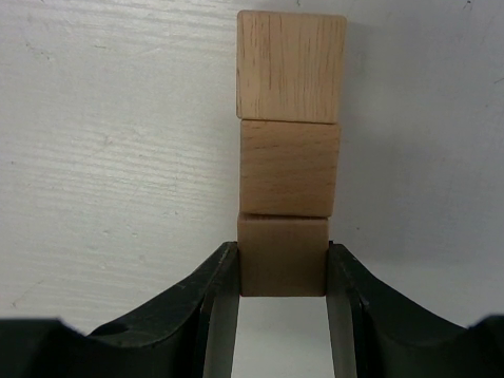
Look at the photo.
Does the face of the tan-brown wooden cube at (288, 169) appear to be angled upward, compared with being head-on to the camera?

no

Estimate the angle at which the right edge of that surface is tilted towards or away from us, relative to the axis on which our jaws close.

away by 2°

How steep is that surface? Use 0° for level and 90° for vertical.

1°

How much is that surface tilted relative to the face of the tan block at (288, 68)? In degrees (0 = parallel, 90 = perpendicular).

3°

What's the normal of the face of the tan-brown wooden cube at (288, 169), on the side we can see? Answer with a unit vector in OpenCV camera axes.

x=-0.05, y=0.36, z=-0.93

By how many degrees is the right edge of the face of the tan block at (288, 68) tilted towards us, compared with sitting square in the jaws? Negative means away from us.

-1

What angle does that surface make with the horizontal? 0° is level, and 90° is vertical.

3°

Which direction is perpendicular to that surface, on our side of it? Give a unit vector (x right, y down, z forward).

x=-0.07, y=0.31, z=-0.95

